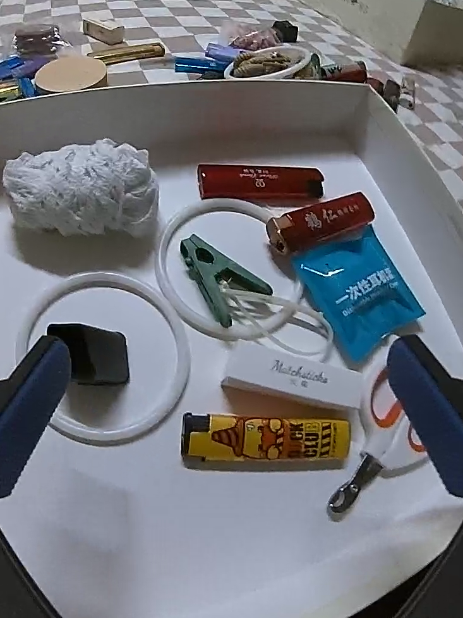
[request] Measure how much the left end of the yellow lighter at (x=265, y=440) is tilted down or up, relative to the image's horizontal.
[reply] 2° up
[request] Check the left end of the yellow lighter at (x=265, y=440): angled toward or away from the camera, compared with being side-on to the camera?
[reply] Toward the camera
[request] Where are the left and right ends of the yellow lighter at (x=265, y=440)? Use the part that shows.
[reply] (x=181, y=434) and (x=350, y=440)
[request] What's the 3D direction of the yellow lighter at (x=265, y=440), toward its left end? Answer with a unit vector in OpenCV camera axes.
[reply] (-0.97, -0.14, -0.18)
